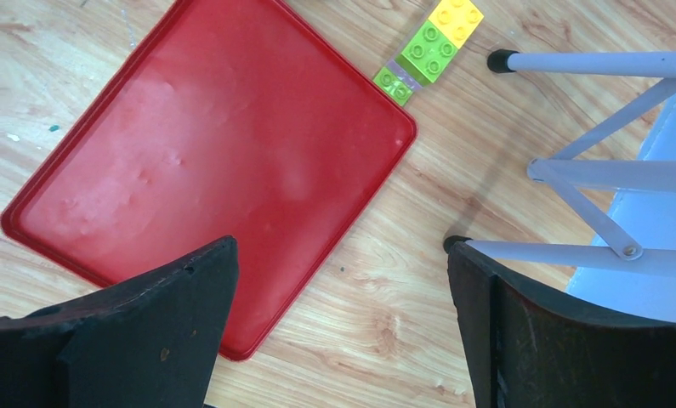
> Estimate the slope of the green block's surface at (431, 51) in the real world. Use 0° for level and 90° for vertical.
3°
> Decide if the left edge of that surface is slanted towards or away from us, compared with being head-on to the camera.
Towards
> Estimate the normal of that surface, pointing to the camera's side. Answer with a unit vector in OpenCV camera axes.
(0.13, 0.13, -0.98)
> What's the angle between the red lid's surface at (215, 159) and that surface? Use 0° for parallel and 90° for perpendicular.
3°
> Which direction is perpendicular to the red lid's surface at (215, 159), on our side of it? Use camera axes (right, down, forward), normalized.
(0.19, 0.13, -0.97)
